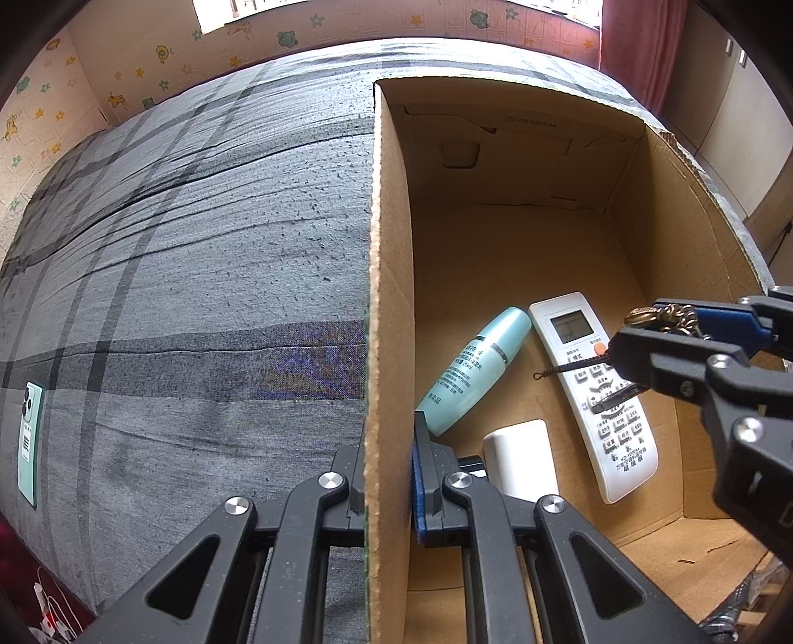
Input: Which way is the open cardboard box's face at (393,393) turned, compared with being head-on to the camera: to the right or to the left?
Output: Right.
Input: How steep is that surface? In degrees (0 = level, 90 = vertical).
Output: 77 degrees.
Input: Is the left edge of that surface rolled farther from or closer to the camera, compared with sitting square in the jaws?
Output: Closer.
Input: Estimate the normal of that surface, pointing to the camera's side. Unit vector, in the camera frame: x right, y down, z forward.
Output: x=0.96, y=-0.13, z=-0.25
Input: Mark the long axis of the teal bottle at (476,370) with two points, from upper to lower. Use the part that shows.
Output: (525,311) and (425,427)
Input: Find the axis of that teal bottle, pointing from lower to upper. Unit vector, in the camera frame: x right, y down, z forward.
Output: x=0.69, y=-0.69, z=0.23
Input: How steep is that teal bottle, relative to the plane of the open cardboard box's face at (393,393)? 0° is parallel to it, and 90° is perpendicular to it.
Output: 44 degrees.
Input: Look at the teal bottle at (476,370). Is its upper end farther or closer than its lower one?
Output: Farther.
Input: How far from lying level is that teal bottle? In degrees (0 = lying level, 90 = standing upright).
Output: 4 degrees.
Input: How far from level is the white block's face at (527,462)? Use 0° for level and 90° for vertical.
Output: 4 degrees.
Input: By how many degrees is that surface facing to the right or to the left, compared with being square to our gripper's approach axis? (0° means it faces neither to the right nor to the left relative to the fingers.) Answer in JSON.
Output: {"direction": "left", "degrees": 7}
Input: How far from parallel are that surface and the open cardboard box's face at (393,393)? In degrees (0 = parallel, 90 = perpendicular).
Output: 77 degrees.
